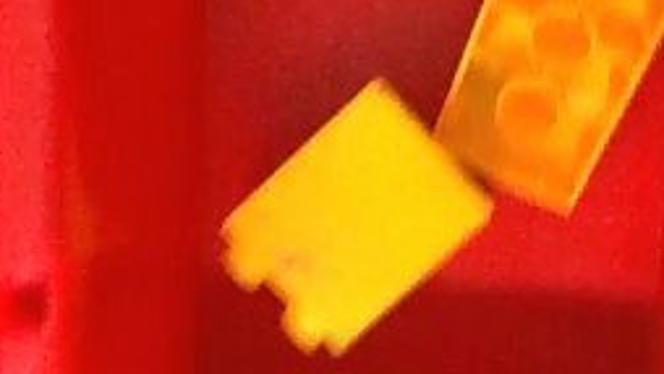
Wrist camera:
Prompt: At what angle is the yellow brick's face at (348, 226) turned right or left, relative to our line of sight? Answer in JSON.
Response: {"direction": "left", "degrees": 6}

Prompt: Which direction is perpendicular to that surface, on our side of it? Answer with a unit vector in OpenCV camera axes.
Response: (-0.11, 0.11, -0.99)

